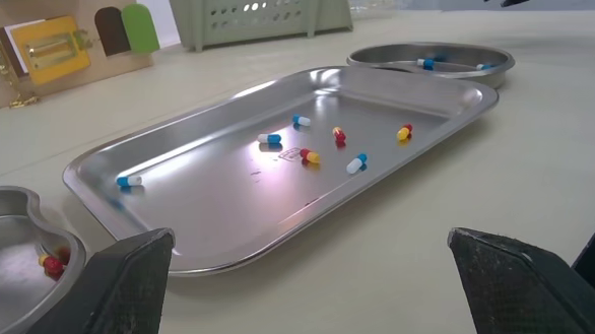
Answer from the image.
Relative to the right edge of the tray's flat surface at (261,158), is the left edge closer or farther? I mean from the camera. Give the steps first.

Normal (right, down, forward): (-0.10, -0.88, -0.46)
Result: Farther.

